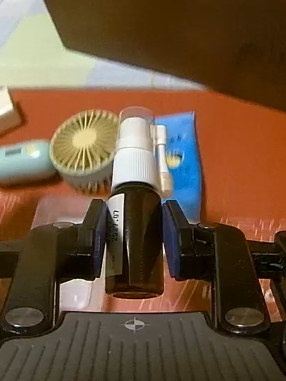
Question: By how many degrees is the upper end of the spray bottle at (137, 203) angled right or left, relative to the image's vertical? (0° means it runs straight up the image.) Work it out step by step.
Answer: Ends: upper (142, 107); lower (132, 298)
Result: 3 degrees right

